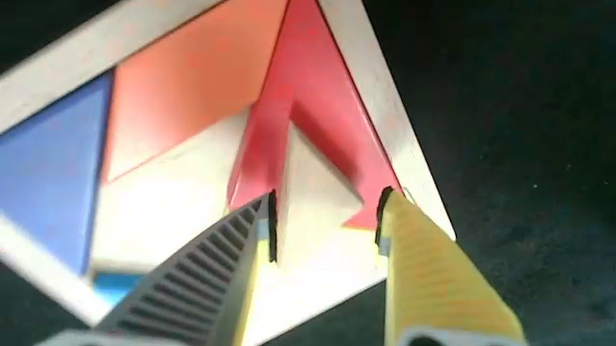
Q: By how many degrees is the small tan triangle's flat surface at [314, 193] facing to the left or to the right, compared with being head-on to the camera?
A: 13 degrees to the right.
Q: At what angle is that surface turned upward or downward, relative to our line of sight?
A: 31 degrees downward.
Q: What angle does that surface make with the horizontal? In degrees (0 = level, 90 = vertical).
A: 4 degrees.
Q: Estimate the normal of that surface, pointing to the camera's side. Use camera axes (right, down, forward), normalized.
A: [0.18, 0.47, -0.86]
